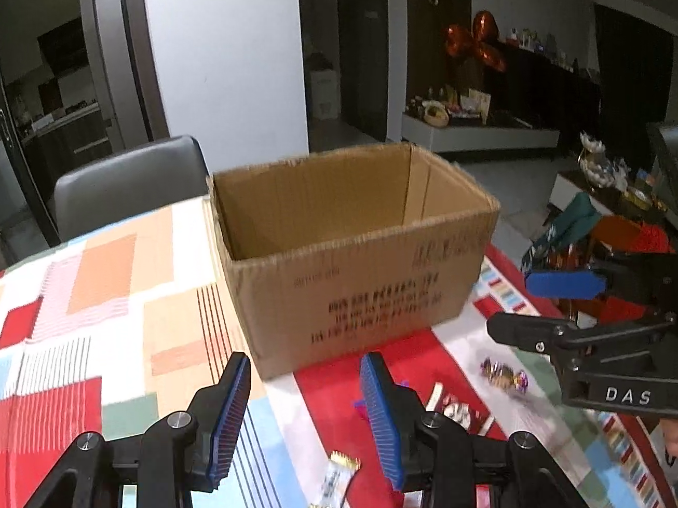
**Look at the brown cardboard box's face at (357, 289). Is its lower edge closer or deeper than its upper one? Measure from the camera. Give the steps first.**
Normal (right, down, forward): [0.37, 0.62, -0.70]
Result: deeper

